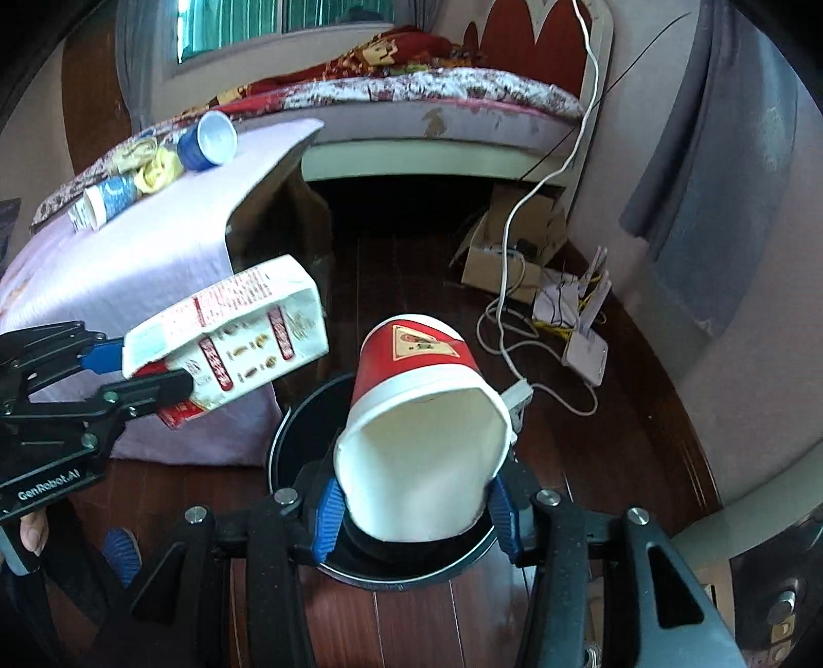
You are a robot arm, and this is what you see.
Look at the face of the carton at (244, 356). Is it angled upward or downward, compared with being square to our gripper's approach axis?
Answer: Down.
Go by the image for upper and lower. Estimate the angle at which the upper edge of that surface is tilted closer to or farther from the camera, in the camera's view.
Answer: Closer by 32°.
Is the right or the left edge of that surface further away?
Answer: Right.
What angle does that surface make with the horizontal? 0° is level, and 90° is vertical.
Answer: 80°.
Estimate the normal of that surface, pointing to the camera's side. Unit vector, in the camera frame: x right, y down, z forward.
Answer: [0.60, 0.48, -0.64]
